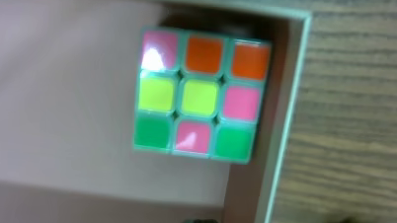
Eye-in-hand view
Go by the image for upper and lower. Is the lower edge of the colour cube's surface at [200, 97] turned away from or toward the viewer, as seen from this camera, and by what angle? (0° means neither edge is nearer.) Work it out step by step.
Normal (right, down, forward): (-0.01, 0.25, -0.97)
Result: 12 deg away
